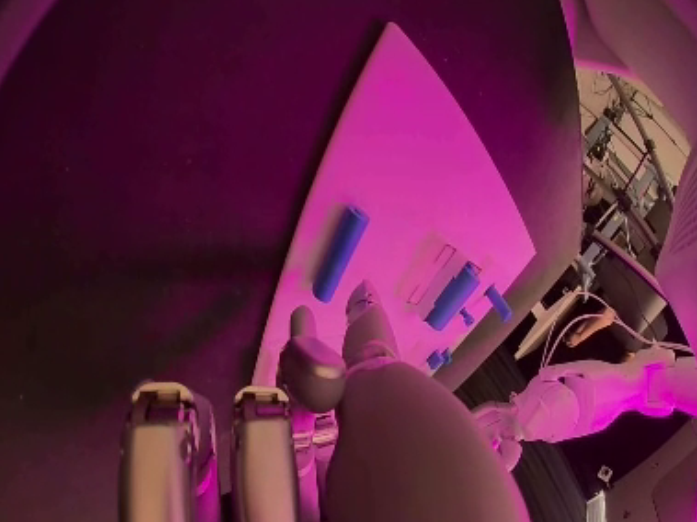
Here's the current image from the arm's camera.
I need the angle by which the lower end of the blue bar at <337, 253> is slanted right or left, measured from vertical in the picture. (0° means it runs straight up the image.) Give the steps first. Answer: Ends: lower <317, 299>; upper <358, 208>
Result: 25° left
